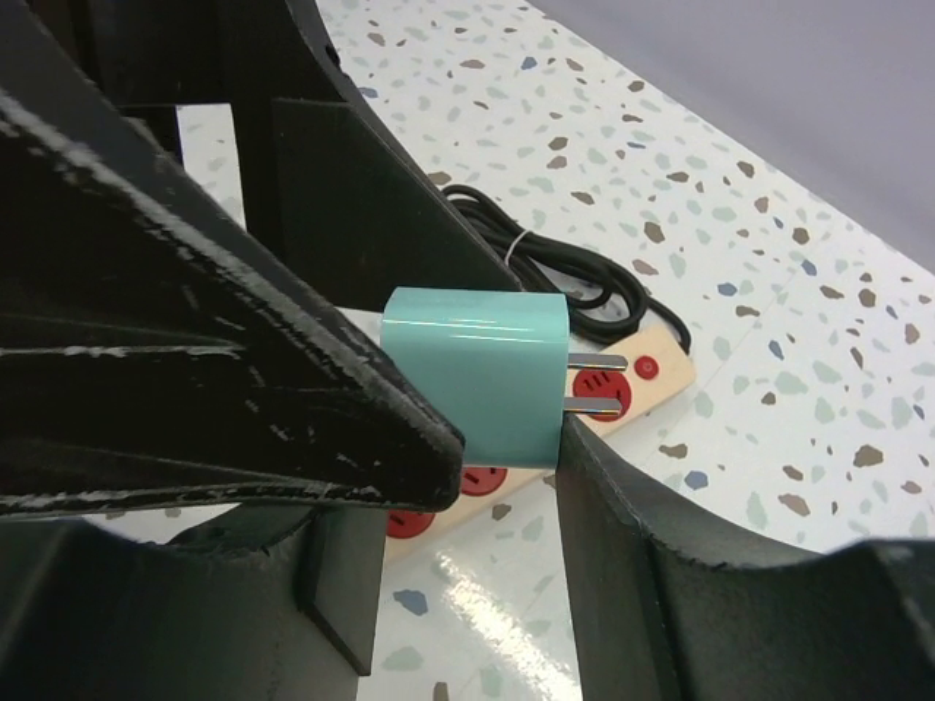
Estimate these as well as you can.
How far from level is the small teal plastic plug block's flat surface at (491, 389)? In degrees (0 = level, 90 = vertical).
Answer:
54°
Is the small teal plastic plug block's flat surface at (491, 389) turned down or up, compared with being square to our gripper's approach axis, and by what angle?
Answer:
up by 25°
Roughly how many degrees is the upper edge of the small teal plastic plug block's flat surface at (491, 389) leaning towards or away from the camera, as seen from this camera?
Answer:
towards by 28°
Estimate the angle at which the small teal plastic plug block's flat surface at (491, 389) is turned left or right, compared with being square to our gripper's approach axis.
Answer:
left by 5°
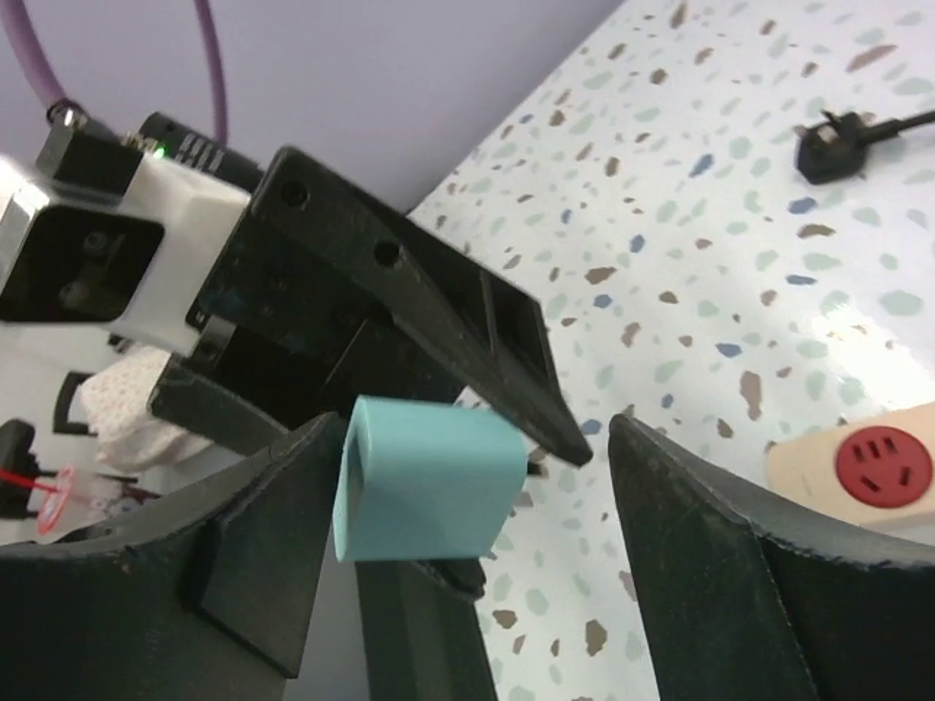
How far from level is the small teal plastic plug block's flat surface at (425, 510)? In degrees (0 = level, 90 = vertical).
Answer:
79°
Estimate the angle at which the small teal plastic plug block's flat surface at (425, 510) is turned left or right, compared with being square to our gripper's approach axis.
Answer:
right by 15°
